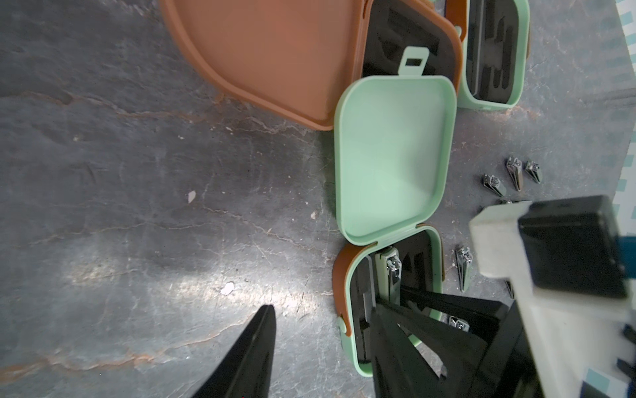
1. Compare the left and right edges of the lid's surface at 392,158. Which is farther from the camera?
right
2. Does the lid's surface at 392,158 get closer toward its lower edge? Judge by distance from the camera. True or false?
false
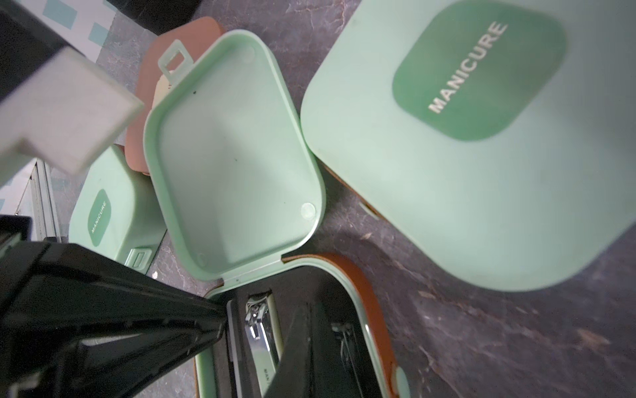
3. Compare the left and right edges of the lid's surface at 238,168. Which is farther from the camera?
left
